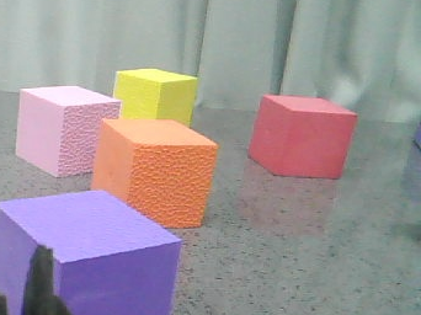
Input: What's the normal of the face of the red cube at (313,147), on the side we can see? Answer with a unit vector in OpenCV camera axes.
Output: x=0.33, y=0.32, z=-0.89
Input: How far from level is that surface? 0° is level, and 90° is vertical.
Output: 90 deg.
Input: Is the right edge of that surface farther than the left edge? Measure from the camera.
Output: Yes.
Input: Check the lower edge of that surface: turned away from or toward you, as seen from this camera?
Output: Away.
